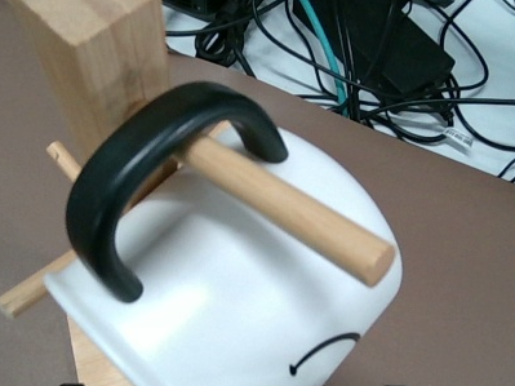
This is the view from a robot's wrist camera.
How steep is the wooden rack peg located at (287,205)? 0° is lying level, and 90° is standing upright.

20 degrees

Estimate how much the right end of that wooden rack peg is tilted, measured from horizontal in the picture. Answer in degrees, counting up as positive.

-33

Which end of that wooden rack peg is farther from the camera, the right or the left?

The left end

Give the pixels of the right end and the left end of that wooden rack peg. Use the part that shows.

(388,270) and (187,140)

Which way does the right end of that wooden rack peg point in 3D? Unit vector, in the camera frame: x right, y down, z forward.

x=0.69, y=0.46, z=-0.56

